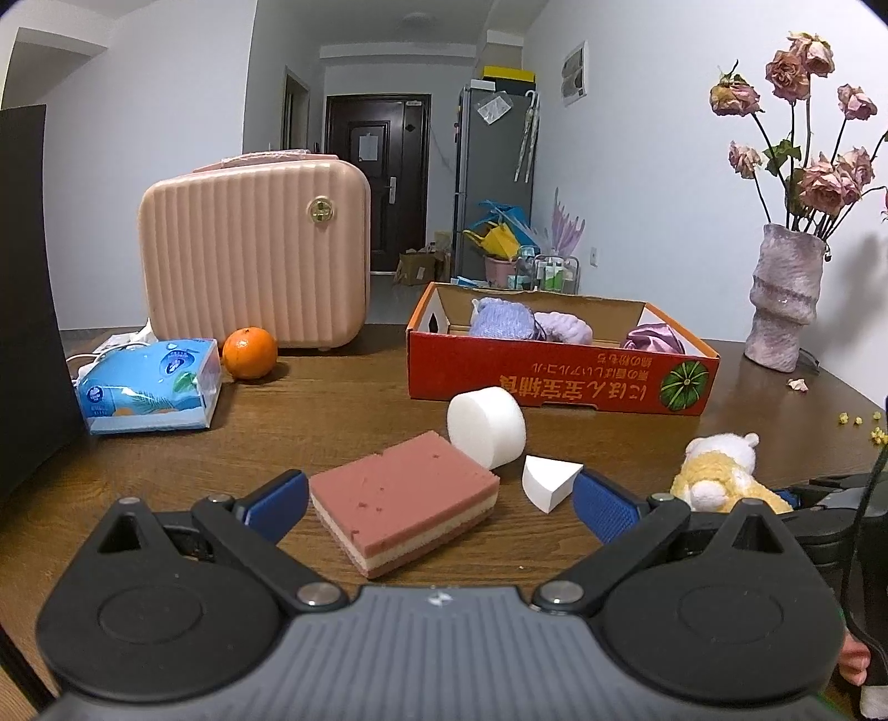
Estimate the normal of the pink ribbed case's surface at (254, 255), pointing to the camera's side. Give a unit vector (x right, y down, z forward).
[0.10, 0.38, -0.92]
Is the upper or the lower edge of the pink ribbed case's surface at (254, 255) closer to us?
Upper
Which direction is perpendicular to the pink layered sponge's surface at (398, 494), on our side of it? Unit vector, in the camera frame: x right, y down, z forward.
[0.05, -0.92, -0.39]
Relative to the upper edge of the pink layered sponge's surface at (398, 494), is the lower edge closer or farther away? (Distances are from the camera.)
Closer
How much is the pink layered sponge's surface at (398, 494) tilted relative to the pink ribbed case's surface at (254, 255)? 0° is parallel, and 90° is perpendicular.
90°
